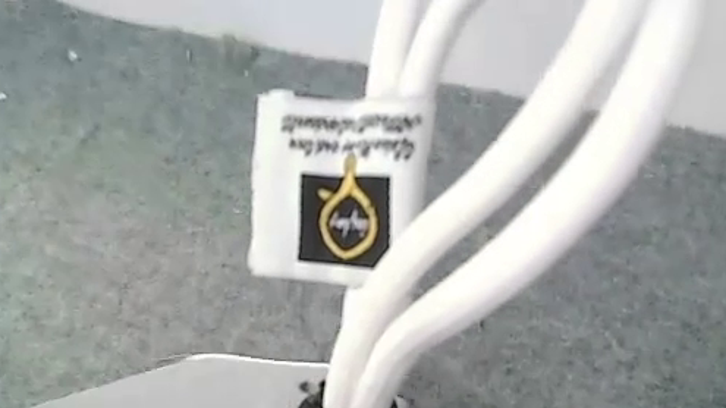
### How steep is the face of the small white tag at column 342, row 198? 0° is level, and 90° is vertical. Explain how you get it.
Normal (right, down, forward): [-0.31, 0.03, -0.95]
Up: [-0.19, -0.68, -0.71]
Result: 45°

